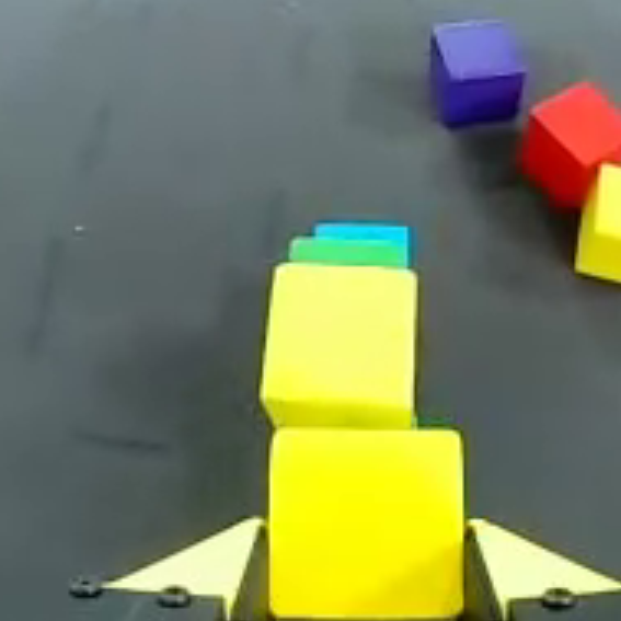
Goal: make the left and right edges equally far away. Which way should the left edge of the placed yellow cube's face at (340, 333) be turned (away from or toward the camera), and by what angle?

Turn it 3 degrees toward the camera.

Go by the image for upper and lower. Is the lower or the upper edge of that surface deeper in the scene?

The upper edge.

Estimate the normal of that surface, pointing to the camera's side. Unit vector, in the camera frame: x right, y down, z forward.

[-0.08, -0.43, -0.90]

